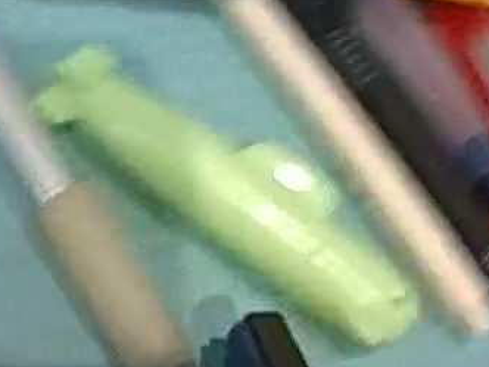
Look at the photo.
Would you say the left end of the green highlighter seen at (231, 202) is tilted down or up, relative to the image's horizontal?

up

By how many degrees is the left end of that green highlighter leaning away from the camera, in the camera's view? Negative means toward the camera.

0

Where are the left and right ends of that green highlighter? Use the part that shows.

(46, 73) and (414, 331)

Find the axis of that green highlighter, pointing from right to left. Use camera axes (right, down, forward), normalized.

(-0.82, -0.57, -0.01)

